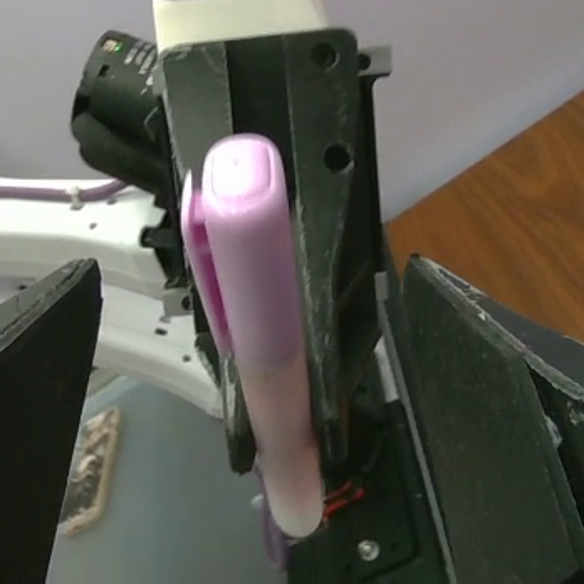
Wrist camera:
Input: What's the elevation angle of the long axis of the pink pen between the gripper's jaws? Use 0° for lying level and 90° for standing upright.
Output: 57 degrees
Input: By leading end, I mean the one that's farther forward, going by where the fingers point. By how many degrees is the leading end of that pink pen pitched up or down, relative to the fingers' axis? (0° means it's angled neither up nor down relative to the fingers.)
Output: 75 degrees up
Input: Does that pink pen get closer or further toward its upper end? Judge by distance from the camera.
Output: closer
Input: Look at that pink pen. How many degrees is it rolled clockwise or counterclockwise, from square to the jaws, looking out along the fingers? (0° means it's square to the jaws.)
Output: 9 degrees counterclockwise
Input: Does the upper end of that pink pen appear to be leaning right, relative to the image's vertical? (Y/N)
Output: N
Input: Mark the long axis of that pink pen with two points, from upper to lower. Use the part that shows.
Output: 222,138 and 303,536
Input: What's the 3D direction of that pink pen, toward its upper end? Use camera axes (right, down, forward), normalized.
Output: [-0.11, -0.71, -0.69]
